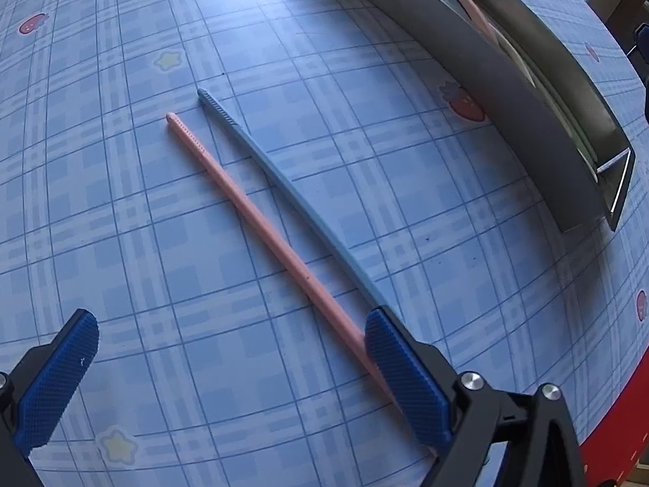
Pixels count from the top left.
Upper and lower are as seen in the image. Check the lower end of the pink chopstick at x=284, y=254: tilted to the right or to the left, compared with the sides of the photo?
Right.
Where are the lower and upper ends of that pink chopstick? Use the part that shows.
x=397, y=395 and x=167, y=113
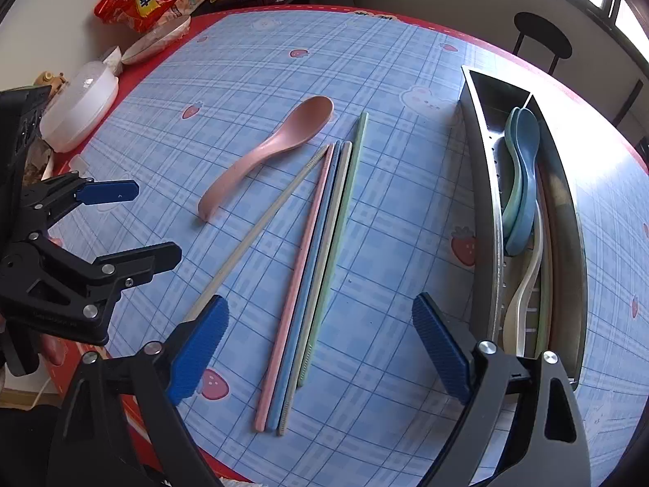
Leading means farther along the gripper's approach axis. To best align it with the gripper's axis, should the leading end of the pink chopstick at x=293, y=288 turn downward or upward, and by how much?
Turn it down by 53°.
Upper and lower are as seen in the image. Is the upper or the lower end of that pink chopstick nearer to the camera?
Lower.
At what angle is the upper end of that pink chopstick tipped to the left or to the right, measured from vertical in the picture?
Right by 14°.
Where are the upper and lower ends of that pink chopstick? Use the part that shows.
x=332, y=144 and x=258, y=431
